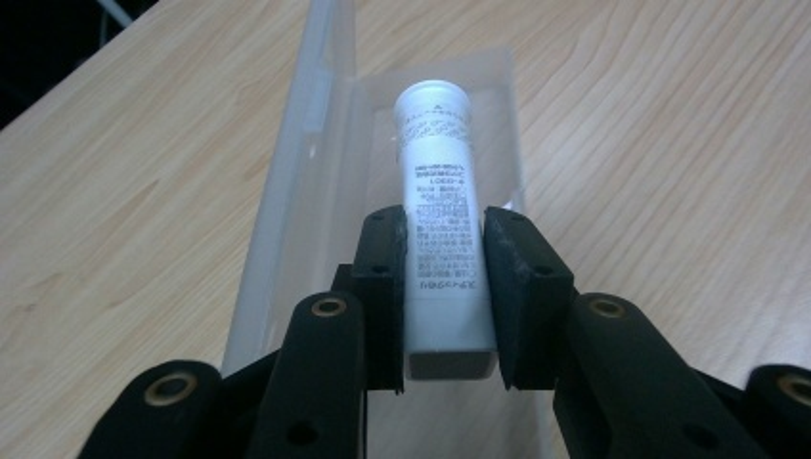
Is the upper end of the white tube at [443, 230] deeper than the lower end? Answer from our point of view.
Yes.
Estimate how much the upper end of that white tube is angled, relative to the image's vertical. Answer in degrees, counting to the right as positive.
-6
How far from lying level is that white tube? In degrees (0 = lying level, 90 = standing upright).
2°.
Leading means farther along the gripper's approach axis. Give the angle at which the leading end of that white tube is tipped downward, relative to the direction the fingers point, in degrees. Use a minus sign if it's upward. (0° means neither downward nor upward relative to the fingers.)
-45
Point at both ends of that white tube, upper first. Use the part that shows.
[428, 80] and [459, 380]
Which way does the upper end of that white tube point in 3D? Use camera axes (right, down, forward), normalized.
x=-0.05, y=-0.89, z=0.46
